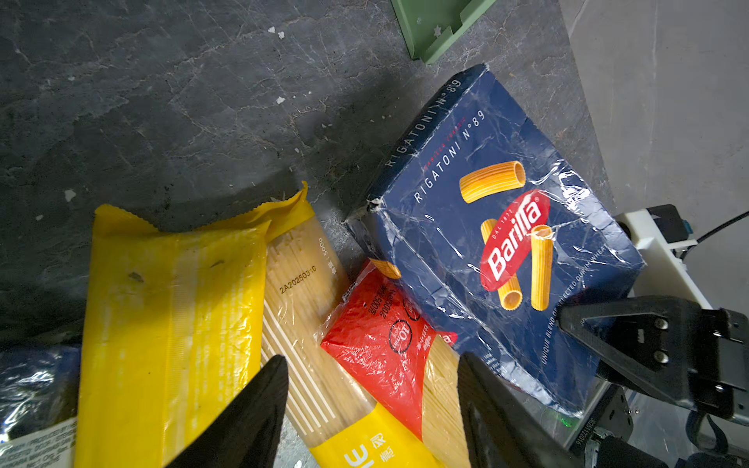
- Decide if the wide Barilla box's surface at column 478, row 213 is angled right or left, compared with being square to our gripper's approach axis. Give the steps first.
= Normal (right, down, forward): [0.37, -0.01, -0.93]
Fingers: [-0.01, -0.49, 0.87]
Result: right
